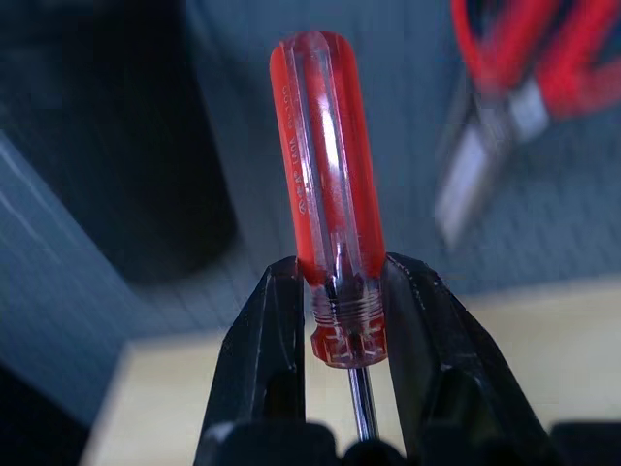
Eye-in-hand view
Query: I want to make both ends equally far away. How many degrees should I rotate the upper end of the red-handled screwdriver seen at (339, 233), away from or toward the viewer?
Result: turn it away from the viewer by 2°
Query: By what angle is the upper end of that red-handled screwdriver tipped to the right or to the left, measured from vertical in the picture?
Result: left by 9°
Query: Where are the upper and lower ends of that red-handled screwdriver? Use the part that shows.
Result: (307, 31) and (370, 437)
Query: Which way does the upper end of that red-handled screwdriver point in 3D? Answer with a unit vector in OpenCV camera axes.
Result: (-0.16, -0.99, -0.01)
